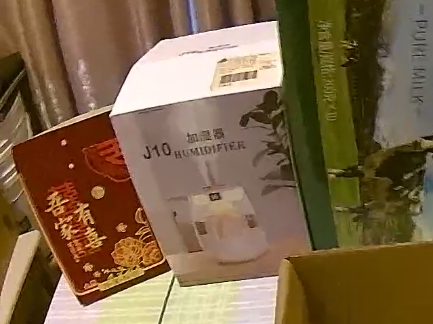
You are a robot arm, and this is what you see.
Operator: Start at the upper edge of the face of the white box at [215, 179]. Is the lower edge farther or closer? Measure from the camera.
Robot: farther
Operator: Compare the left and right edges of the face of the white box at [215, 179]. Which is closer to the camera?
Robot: the right edge
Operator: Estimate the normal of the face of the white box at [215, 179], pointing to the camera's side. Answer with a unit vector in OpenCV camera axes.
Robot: [-0.16, 0.58, -0.80]
